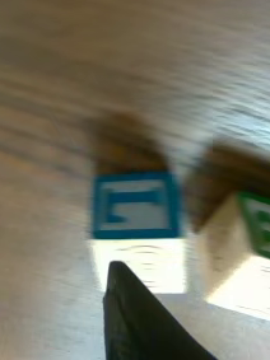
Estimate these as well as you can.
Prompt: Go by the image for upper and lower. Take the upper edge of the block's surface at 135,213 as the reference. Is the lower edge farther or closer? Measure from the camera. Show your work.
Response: Normal (right, down, forward): x=-0.10, y=-0.63, z=-0.77
Result: closer

